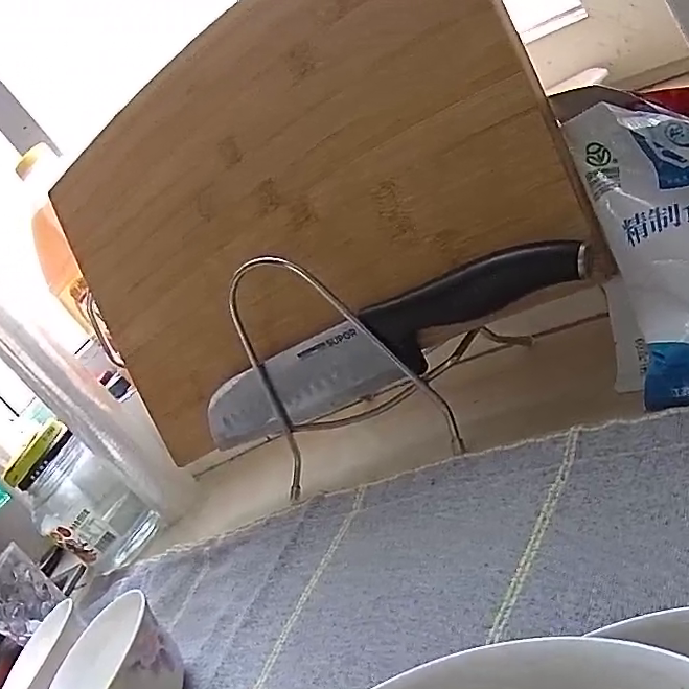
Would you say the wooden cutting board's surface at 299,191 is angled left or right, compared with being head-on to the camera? Left.
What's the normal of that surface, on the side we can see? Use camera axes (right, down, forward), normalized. [-0.57, 0.27, -0.77]
